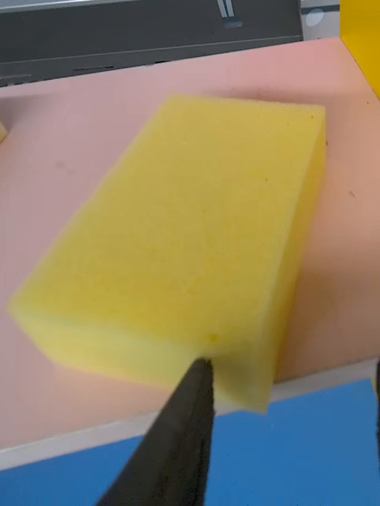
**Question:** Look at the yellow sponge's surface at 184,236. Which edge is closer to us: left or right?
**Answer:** right

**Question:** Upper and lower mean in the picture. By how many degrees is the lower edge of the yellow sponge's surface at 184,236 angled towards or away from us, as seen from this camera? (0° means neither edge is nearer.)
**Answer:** 38° towards

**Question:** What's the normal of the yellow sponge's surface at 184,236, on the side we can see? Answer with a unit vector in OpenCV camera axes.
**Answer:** x=-0.24, y=-0.57, z=-0.79

